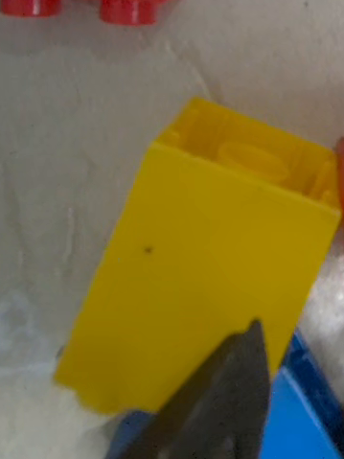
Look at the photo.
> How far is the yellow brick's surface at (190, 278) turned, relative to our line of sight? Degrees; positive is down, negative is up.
26
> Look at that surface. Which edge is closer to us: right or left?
the right edge
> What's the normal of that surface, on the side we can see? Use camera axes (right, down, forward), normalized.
x=-0.21, y=0.37, z=-0.91
